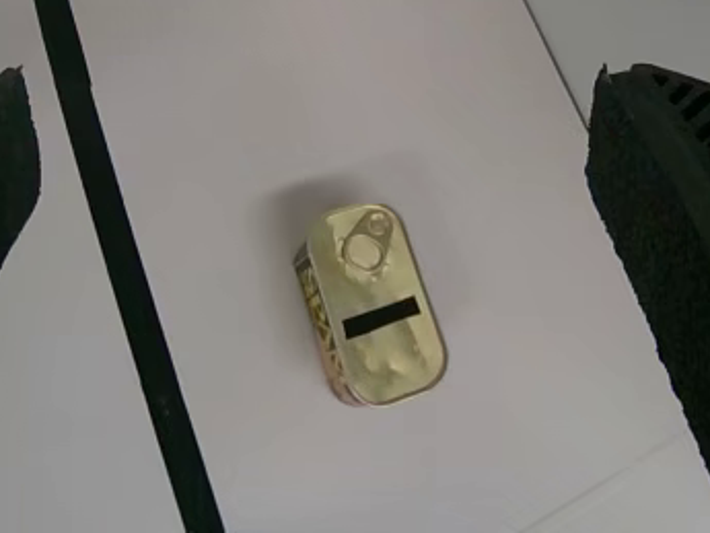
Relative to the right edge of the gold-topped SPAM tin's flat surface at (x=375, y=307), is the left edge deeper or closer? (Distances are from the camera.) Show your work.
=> Normal (right, down, forward): (0.25, -0.19, -0.95)
Result: closer
